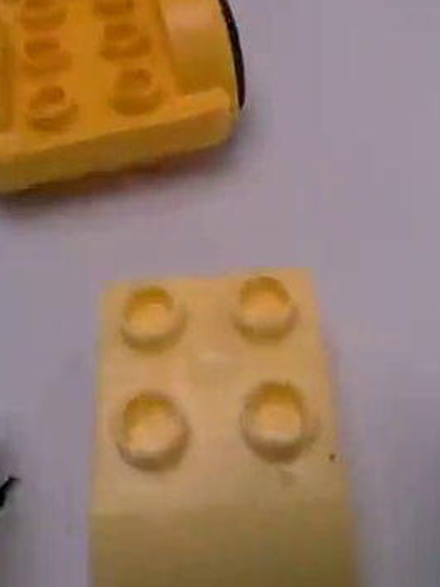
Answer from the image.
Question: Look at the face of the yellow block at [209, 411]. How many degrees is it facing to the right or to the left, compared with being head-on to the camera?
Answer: Left by 1°

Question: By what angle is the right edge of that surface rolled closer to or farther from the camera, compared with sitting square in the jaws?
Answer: Farther by 1°

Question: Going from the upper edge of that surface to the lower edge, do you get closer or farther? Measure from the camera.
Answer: Closer

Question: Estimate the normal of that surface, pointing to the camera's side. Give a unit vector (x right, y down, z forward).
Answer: x=-0.01, y=-0.50, z=-0.87

